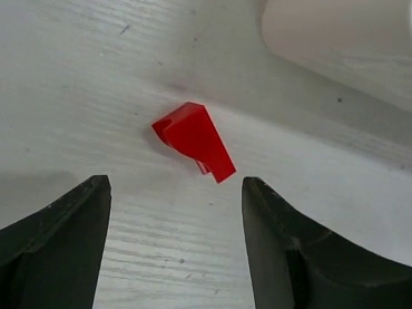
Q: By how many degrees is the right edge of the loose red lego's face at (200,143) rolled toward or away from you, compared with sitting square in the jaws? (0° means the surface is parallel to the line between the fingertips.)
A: Away by 21 deg
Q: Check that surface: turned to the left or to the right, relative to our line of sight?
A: Right
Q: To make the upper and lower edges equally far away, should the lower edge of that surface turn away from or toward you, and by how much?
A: Turn it toward me by 13 deg
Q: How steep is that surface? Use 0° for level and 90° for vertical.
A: 2 deg
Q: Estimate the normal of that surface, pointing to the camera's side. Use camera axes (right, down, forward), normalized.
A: (0.38, 0.24, -0.89)
